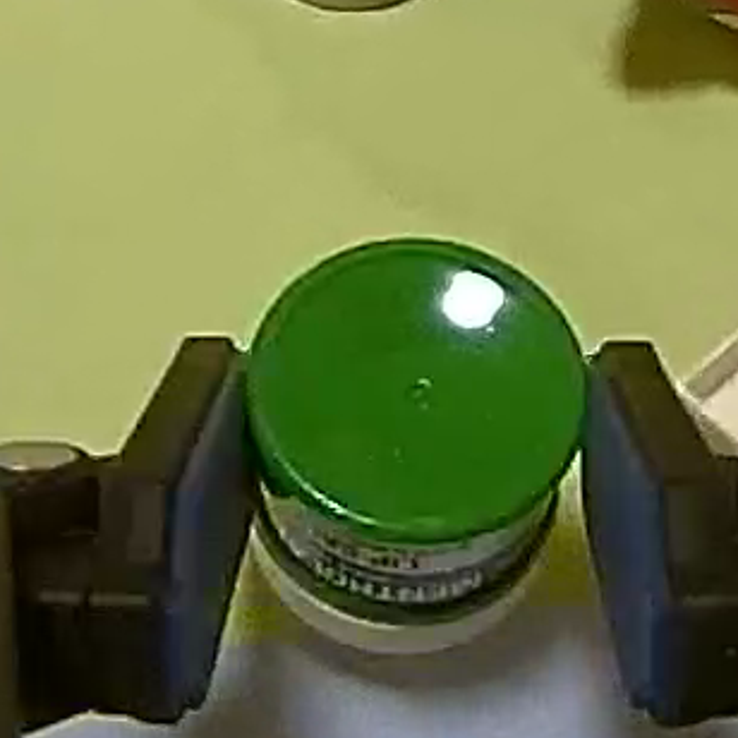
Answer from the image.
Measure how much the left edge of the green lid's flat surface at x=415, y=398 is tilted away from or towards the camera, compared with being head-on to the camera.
1 degree towards the camera.

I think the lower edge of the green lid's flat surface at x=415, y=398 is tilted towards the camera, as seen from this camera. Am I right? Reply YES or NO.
YES

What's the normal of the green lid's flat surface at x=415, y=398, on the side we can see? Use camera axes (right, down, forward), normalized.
(0.00, -0.49, -0.87)

